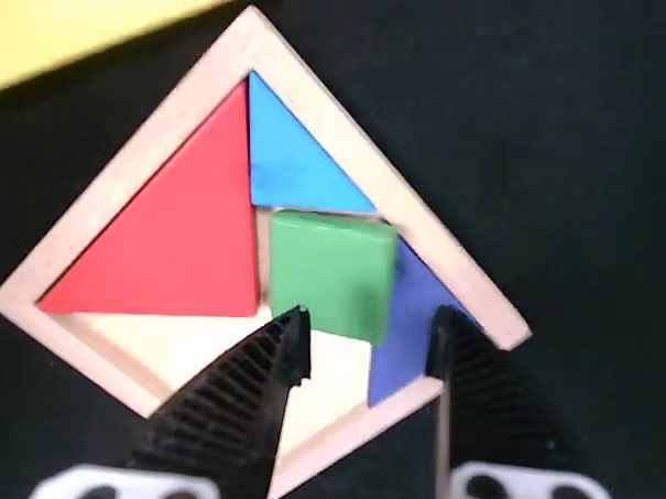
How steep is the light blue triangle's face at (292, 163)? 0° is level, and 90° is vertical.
3°.
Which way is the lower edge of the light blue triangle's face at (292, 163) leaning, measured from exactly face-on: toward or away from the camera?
Away from the camera.
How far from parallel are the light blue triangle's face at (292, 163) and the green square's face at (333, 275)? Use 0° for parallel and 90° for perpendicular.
8°.
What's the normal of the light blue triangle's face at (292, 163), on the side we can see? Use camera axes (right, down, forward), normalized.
(-0.01, 0.38, -0.92)
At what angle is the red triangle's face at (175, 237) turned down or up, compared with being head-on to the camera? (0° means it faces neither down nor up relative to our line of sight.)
Down by 25°.
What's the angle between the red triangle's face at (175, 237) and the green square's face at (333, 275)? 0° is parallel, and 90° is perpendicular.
6°.
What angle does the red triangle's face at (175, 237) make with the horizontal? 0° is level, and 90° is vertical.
1°.
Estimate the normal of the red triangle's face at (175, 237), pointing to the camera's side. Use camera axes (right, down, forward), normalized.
(-0.04, 0.42, -0.91)
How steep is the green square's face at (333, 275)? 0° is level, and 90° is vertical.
7°.
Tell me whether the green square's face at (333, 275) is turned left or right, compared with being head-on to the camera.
Left.
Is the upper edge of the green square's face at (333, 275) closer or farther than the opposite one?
Closer.
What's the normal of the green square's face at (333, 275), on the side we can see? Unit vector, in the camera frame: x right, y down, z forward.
(-0.14, 0.40, -0.91)
